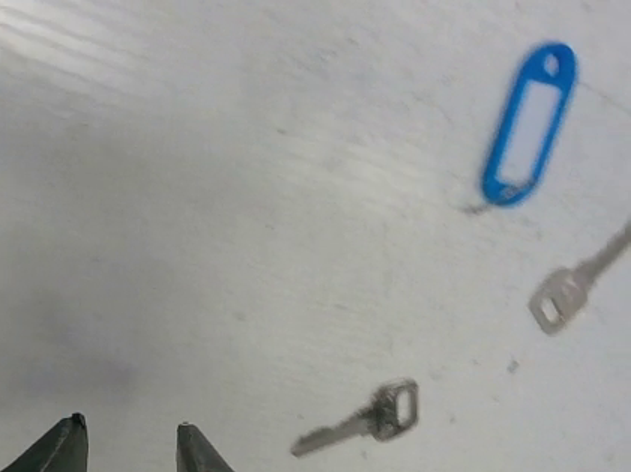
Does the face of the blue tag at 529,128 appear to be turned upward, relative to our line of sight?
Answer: No
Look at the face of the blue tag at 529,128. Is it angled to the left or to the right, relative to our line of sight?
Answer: To the right
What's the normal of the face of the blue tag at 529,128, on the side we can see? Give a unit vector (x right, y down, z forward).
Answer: [0.51, 0.22, -0.83]
